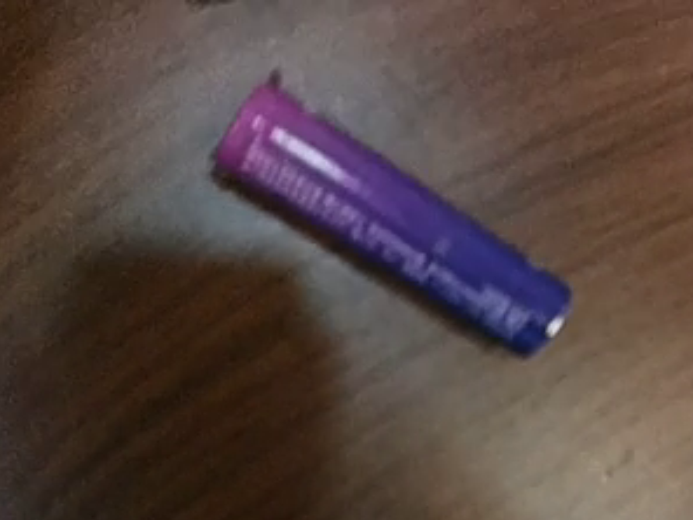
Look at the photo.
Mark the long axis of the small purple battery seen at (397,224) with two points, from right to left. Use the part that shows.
(559,329) and (231,122)

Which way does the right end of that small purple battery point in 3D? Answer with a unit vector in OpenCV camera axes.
x=0.85, y=0.52, z=0.05

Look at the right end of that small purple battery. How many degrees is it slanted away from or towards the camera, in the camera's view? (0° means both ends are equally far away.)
Away from the camera by 5 deg.

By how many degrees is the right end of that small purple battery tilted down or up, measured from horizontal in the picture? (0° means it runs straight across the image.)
Down by 32 deg.

